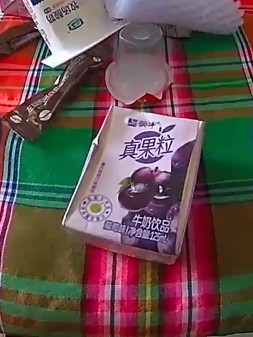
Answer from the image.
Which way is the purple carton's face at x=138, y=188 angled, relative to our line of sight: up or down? Up.
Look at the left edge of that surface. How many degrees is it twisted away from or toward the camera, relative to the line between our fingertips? 5 degrees away from the camera.
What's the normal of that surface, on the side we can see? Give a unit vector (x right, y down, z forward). [-0.07, -0.45, -0.89]
